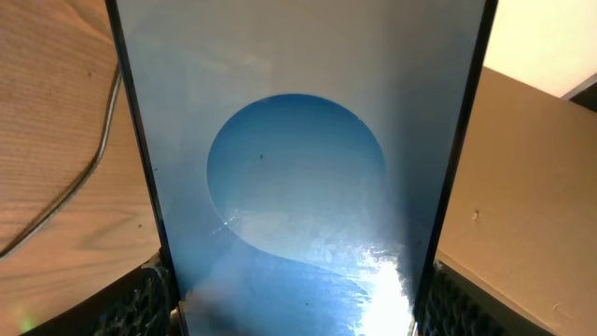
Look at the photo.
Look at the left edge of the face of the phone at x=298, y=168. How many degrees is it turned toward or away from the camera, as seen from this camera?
3° away.
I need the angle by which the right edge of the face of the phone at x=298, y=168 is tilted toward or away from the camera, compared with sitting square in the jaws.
2° toward.
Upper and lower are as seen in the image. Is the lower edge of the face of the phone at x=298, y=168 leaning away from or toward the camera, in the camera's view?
Away.
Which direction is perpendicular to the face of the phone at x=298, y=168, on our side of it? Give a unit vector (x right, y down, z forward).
[-0.04, 0.38, -0.93]
